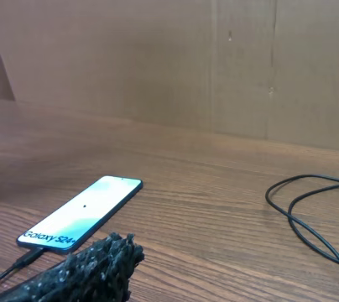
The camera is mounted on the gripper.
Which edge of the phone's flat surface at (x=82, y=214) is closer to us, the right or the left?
right
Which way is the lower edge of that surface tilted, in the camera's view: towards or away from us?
towards
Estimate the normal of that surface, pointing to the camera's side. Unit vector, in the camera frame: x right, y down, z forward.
x=-0.12, y=-0.90, z=-0.42
